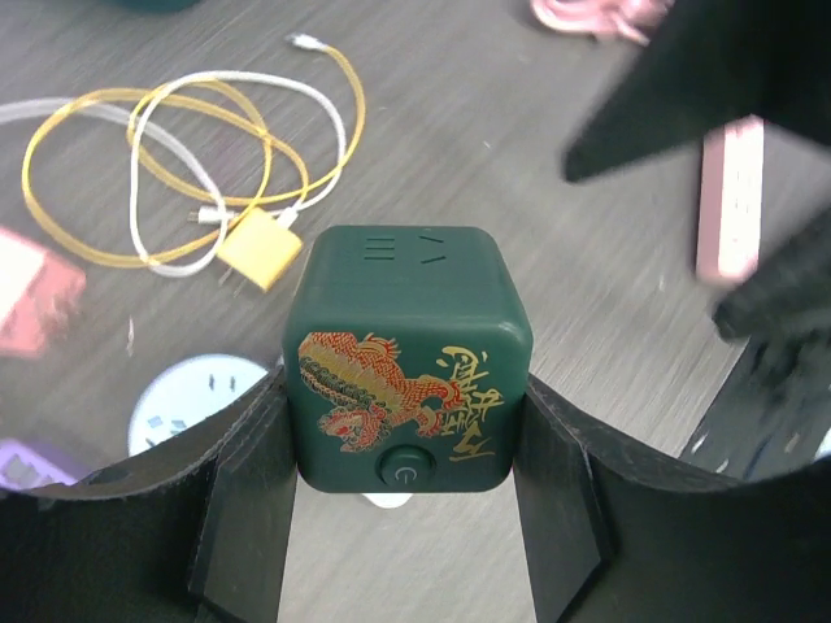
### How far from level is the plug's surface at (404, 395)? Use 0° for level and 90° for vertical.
39°

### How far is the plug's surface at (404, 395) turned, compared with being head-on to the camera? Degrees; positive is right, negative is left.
1

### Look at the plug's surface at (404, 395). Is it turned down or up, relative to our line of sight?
Down

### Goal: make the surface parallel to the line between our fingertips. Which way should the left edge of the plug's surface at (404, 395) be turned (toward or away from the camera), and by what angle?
Turn it away from the camera by 2°

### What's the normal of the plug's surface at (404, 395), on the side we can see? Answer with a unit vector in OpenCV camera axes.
x=0.04, y=0.46, z=-0.89

